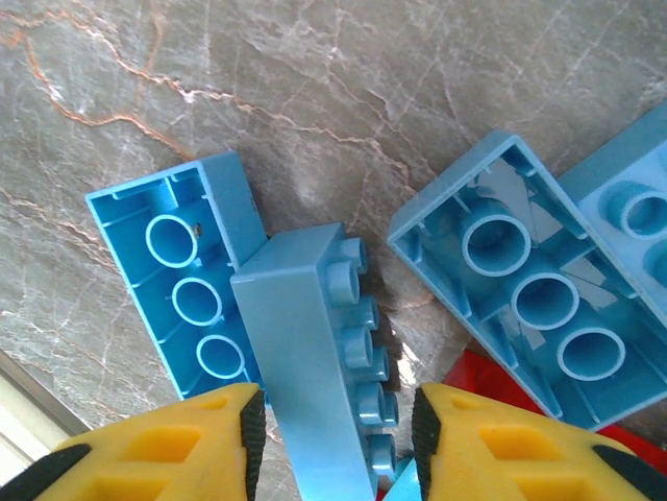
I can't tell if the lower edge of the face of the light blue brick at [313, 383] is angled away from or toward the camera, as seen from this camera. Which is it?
Away.
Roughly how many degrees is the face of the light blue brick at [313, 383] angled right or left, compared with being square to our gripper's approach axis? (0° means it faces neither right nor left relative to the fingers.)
Left by 13 deg.
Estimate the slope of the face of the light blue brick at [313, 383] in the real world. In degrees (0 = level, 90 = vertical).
2 deg.
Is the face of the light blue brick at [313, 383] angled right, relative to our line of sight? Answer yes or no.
No.
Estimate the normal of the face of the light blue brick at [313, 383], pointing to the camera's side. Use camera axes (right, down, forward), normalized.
[-0.23, 0.35, -0.91]
